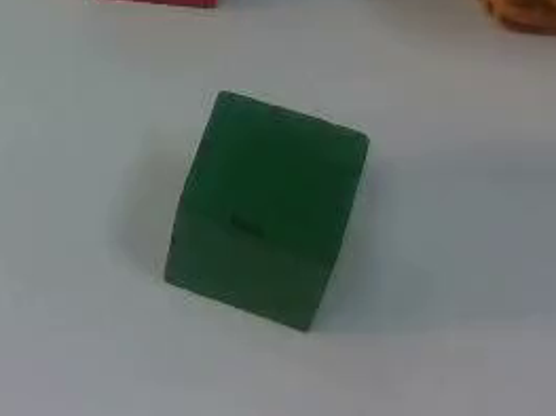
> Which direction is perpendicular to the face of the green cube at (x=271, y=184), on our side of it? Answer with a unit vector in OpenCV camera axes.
[0.17, -0.51, -0.85]
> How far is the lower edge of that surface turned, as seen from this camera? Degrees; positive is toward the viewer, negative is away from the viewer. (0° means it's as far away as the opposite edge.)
32
